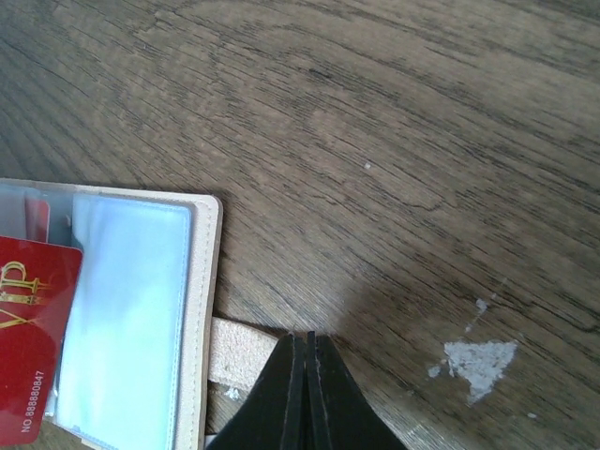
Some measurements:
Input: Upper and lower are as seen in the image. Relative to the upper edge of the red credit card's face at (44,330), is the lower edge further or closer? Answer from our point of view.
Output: further
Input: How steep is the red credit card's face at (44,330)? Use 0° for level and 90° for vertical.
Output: 75 degrees
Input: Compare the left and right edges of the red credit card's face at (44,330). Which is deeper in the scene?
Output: right
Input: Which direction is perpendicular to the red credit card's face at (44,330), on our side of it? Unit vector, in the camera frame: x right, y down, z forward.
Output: (0.76, 0.24, -0.61)
